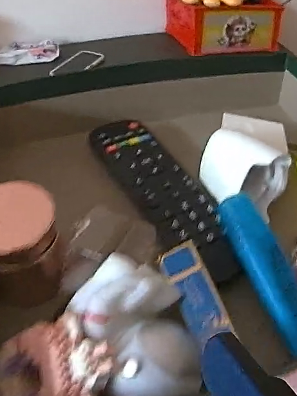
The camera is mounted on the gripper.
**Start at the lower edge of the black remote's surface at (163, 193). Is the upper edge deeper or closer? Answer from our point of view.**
Deeper.

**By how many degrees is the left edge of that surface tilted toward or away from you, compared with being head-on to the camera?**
3 degrees toward.

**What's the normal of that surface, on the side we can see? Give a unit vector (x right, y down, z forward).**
(0.01, -0.70, -0.72)

